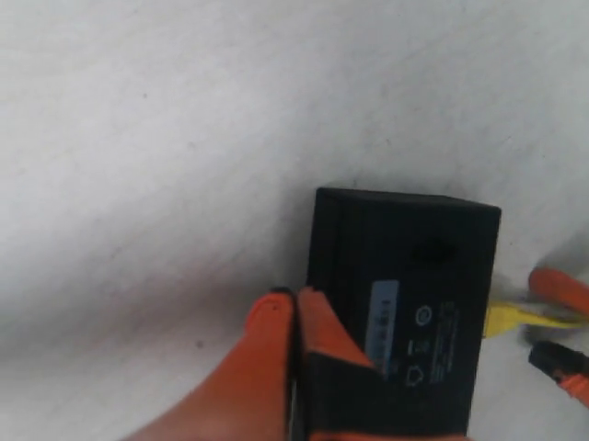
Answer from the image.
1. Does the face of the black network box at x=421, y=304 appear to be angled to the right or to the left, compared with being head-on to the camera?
to the right
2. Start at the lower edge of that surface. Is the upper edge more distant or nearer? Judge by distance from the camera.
nearer
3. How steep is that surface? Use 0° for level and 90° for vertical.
3°
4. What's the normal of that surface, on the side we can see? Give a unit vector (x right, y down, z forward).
(0.45, 0.14, -0.88)
